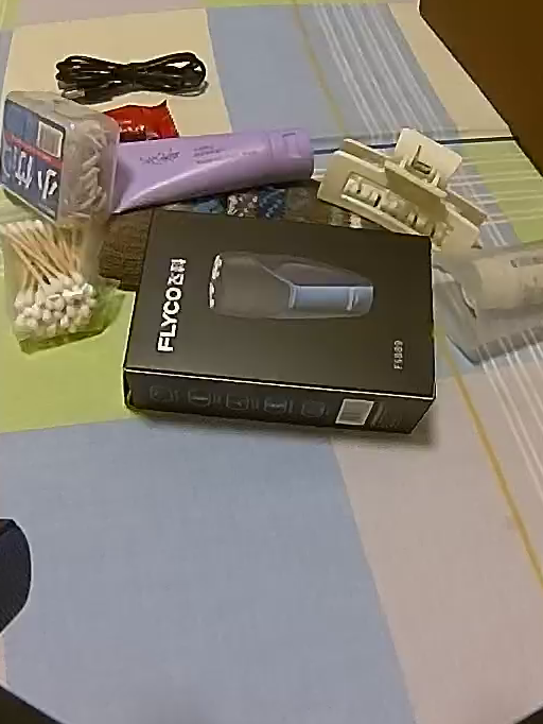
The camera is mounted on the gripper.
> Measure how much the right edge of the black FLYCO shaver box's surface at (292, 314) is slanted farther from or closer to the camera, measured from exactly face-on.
5° farther
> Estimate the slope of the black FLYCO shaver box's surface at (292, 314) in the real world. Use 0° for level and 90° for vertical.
12°
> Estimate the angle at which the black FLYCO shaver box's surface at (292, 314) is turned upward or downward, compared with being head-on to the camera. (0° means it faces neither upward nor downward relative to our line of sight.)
27° up
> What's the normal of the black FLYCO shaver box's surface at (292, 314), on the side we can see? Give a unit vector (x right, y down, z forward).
[0.05, -0.39, -0.92]
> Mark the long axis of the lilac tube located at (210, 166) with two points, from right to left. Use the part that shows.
(313, 152) and (107, 182)
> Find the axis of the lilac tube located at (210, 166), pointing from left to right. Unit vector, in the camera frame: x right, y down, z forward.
[0.98, -0.16, 0.10]
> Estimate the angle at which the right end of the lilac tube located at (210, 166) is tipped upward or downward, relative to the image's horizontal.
8° up
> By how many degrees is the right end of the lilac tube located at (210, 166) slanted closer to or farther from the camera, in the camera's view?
4° farther
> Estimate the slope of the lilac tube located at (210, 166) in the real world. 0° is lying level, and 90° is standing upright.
5°
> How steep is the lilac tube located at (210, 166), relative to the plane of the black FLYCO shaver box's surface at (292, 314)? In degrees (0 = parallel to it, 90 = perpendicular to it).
1°
